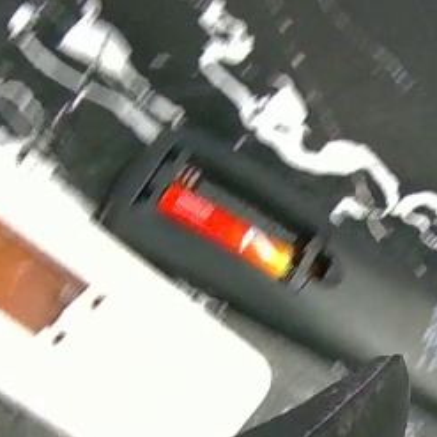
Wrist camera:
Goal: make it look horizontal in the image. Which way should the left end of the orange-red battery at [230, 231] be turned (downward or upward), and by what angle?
Turn it downward by 30°.
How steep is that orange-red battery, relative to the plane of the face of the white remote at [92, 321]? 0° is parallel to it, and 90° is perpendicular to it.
2°.
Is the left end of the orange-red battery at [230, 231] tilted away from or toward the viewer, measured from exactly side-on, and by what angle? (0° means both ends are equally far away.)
Toward the viewer by 3°.
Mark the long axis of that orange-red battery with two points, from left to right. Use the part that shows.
[163, 192] and [292, 267]
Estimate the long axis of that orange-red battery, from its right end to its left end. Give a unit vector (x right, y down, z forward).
[-0.85, -0.53, -0.04]
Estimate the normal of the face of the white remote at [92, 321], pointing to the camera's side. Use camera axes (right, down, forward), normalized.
[0.24, -0.25, -0.94]
